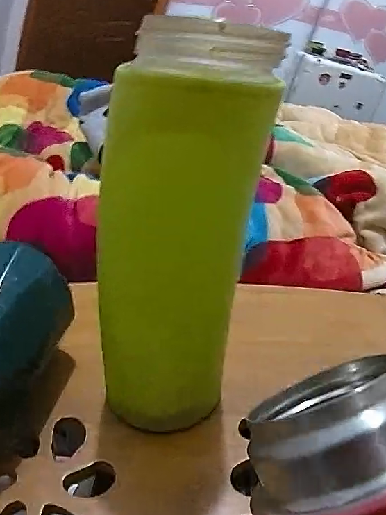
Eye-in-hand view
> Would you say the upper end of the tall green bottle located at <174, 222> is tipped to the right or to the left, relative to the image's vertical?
right
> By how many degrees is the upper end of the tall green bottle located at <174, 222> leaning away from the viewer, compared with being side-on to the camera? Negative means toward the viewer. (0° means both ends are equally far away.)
-33
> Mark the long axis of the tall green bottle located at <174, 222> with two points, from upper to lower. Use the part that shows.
<225, 20> and <162, 432>
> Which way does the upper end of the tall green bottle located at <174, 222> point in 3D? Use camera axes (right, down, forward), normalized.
(0.10, -0.86, -0.50)
